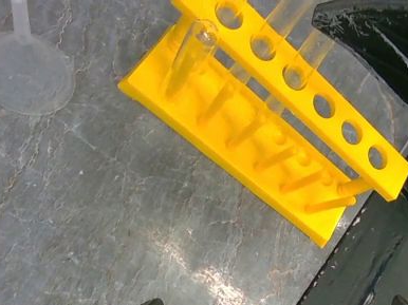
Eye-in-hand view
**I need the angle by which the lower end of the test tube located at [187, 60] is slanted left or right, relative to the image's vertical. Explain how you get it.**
Ends: lower [164, 96]; upper [211, 23]
Result: 33 degrees left

